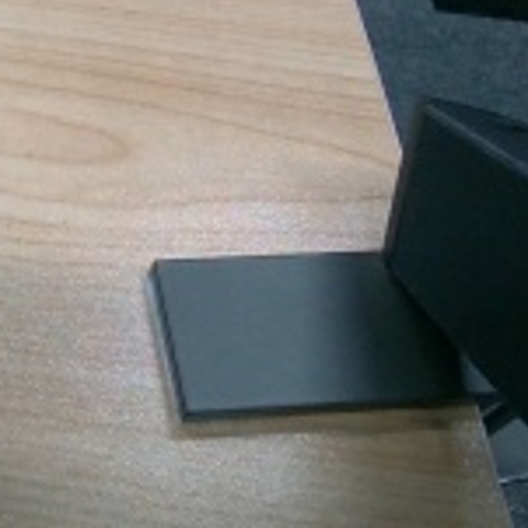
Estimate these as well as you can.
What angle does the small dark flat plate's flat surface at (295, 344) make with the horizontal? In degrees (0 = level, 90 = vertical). 2 deg
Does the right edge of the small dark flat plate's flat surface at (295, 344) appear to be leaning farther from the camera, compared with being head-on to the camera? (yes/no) yes
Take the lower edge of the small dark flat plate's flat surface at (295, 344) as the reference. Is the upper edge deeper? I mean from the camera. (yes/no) yes
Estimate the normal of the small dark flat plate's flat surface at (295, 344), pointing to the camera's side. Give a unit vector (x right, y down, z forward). x=0.26, y=-0.50, z=-0.83
